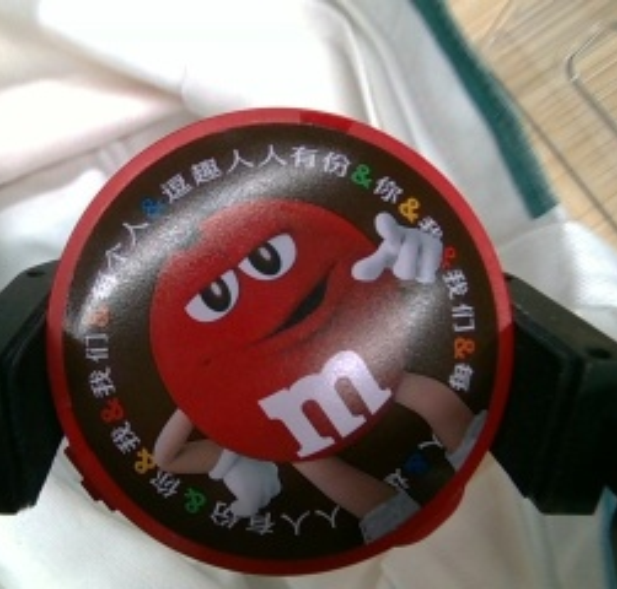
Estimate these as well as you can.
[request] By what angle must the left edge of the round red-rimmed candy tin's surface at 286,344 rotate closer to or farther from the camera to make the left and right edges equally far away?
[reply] Turn it 6° farther from the camera.
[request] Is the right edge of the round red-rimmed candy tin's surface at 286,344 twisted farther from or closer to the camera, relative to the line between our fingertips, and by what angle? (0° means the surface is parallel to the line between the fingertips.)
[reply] 0°.
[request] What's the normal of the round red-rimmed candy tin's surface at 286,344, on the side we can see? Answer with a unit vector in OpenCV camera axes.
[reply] x=0.14, y=0.02, z=-0.99
